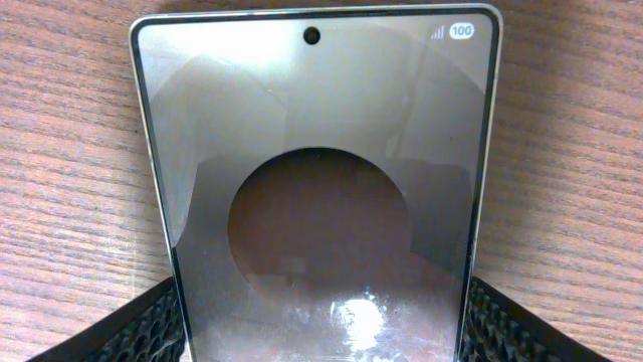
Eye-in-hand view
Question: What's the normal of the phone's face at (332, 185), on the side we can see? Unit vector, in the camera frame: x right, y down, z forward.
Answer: x=-0.02, y=0.27, z=-0.96

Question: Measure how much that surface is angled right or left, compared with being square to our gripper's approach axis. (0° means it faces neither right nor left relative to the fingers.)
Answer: left by 1°

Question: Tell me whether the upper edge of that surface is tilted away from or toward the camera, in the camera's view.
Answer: toward the camera

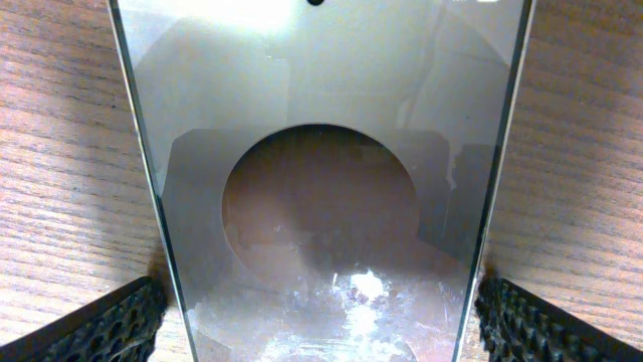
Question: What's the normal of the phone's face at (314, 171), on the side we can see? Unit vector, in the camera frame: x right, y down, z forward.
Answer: x=-0.01, y=0.38, z=-0.92

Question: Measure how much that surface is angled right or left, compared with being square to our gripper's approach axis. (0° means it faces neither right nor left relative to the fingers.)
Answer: 0°

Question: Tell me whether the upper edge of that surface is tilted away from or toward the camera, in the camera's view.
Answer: toward the camera

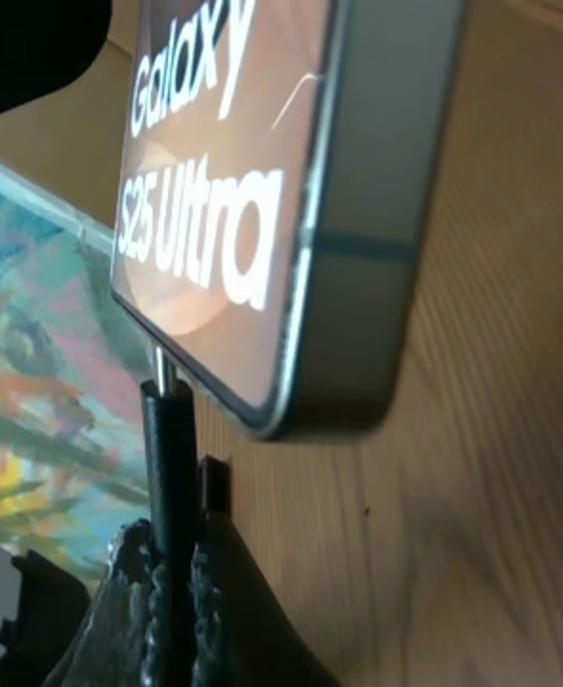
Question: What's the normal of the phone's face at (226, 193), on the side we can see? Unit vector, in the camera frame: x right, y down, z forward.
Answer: x=-0.91, y=-0.08, z=-0.42

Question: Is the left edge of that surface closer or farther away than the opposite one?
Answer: farther away

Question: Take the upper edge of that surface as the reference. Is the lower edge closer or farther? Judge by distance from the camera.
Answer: closer

